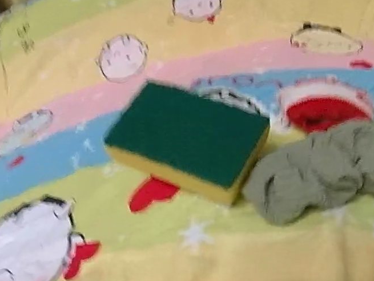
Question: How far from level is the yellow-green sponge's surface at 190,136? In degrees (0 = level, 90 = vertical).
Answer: 30 deg

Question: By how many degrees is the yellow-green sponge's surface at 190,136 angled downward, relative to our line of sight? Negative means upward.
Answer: -30

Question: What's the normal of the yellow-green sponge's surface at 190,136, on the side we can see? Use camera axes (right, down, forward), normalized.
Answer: [-0.11, -0.49, -0.86]

